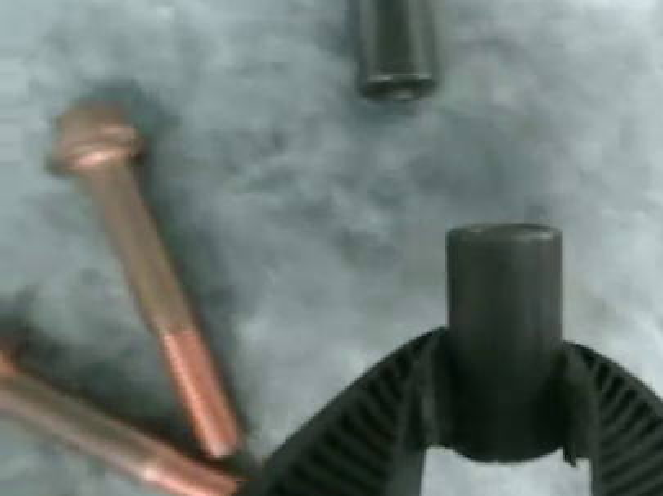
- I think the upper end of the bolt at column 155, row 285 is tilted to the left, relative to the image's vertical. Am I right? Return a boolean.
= True
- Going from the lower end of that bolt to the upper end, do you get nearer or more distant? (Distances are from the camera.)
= More distant.
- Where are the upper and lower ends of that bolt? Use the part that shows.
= column 77, row 106 and column 230, row 454
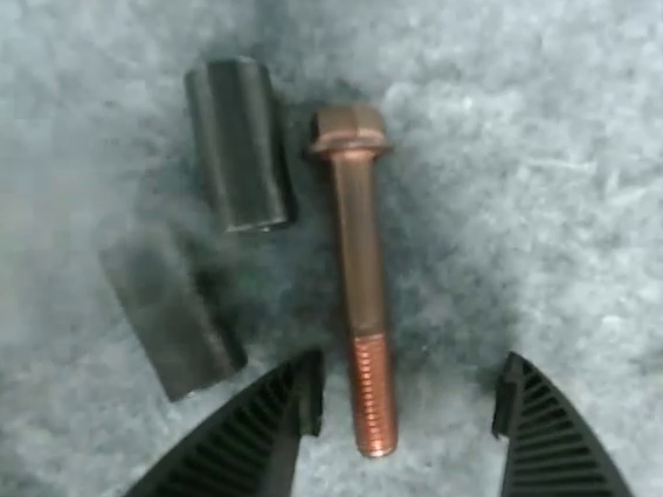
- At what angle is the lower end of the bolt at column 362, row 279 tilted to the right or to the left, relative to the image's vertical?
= To the right by 6 degrees.
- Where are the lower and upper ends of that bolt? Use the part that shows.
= column 380, row 456 and column 344, row 104
